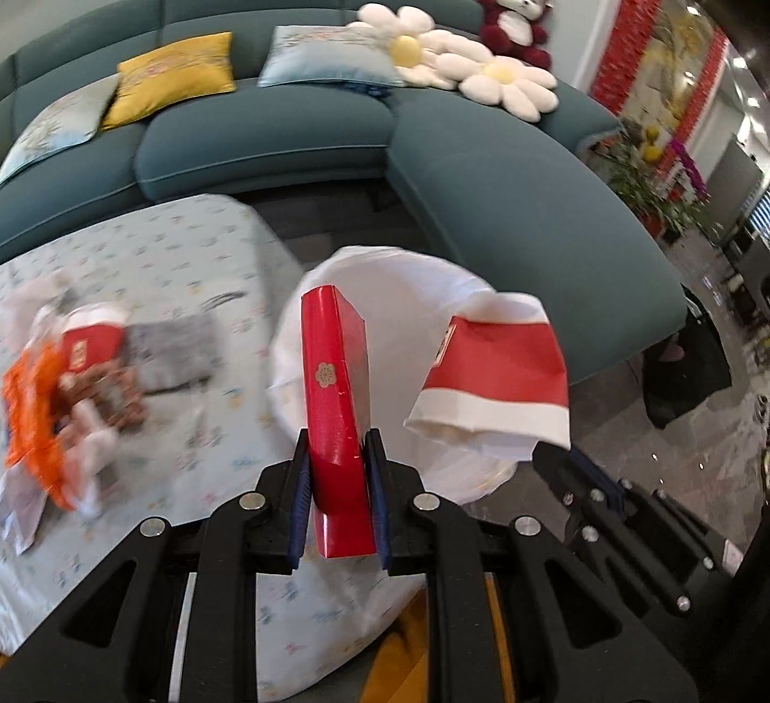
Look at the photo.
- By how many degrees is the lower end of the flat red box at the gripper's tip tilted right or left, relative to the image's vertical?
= 4 degrees right
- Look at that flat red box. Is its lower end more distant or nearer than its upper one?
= Nearer
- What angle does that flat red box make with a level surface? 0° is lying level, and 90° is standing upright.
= 7 degrees
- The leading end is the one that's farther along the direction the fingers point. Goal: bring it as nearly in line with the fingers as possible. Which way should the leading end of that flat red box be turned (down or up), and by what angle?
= Turn it 52 degrees down
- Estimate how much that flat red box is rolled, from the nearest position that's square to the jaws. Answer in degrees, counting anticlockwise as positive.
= 5
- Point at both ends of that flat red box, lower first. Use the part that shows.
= [345, 558] and [326, 284]
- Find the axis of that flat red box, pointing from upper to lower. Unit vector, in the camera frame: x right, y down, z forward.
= (0.12, 0.92, -0.37)
